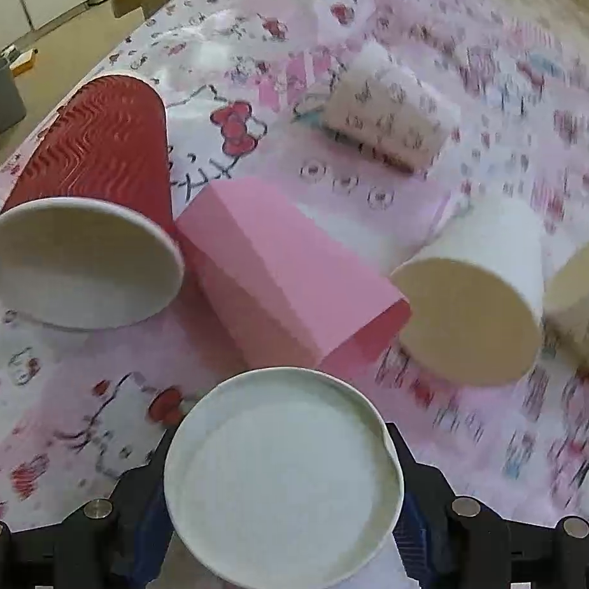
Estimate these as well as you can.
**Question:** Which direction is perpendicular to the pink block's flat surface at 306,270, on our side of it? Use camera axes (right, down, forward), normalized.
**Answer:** x=-0.02, y=-0.59, z=-0.81

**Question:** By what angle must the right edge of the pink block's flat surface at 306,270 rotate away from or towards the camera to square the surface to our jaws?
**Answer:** turn it away from the camera by 3 degrees

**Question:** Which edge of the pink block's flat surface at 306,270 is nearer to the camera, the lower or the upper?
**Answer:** the lower edge

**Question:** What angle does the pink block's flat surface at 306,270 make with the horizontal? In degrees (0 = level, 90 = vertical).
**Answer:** 12 degrees

